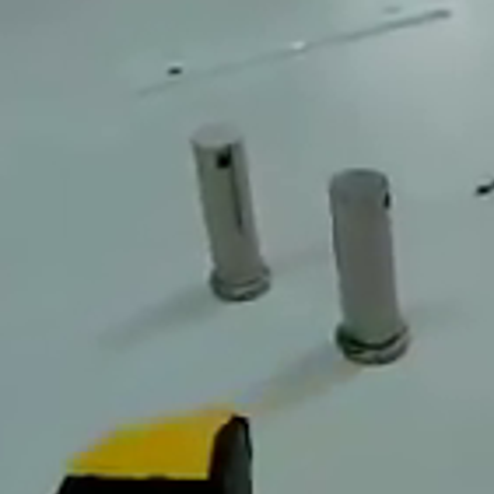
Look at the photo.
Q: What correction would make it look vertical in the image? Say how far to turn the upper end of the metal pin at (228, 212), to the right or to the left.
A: turn it 9 deg to the right
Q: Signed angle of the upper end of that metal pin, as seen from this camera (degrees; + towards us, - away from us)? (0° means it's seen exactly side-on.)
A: 30
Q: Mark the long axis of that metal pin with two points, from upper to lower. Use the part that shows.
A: (215, 124) and (244, 300)
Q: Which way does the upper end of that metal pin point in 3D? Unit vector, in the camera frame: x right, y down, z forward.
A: x=-0.13, y=-0.83, z=-0.54
